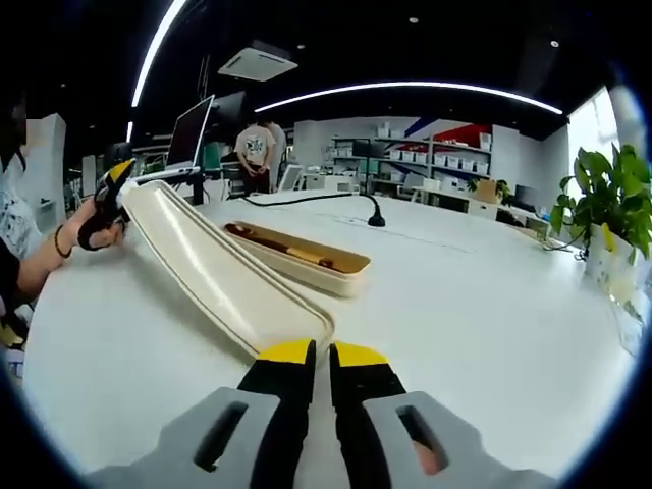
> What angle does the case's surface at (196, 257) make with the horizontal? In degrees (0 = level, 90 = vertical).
31°.
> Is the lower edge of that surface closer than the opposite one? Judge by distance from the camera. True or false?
True.
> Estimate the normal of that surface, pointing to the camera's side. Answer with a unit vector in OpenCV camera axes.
x=0.38, y=-0.67, z=-0.64
